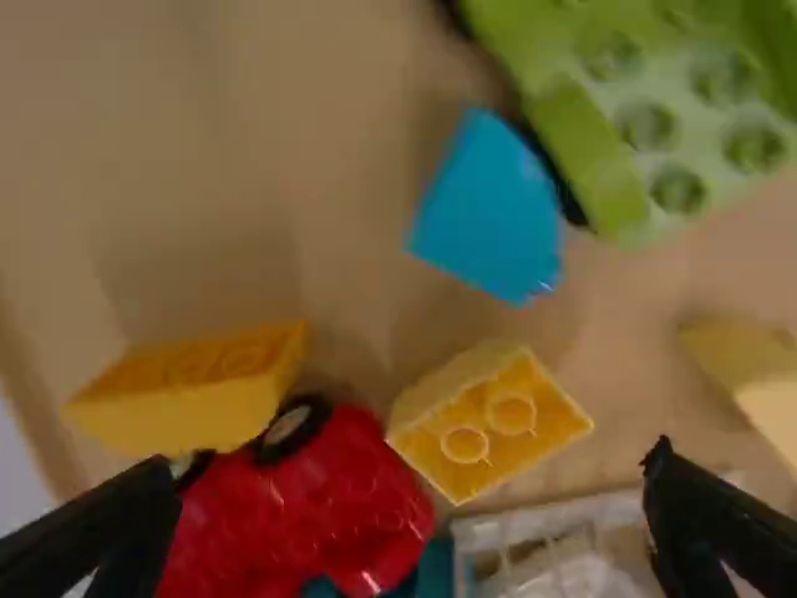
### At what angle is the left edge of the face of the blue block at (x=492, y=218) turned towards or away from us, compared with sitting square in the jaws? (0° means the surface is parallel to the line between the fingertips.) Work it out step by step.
Normal (right, down, forward): (-0.12, 0.42, -0.90)
Line between the fingertips: (1.00, -0.01, -0.03)
Result: 6° away

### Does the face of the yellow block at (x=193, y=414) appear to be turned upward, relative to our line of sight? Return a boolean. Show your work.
Normal (right, down, forward): (-0.13, 0.32, -0.94)
Result: false

